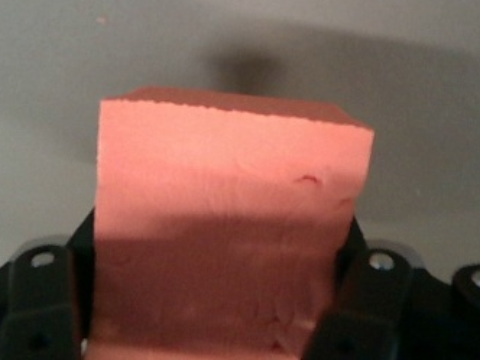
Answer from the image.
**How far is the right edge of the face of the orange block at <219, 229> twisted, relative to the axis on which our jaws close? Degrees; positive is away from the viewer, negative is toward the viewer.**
1

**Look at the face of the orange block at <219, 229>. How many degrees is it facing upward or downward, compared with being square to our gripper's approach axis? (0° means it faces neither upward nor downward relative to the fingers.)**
1° downward

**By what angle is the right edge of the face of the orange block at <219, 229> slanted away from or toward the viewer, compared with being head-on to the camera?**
4° toward the viewer

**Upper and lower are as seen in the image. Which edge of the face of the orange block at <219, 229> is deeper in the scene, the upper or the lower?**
the lower edge

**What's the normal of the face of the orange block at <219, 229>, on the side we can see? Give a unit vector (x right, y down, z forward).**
x=-0.02, y=0.37, z=-0.93

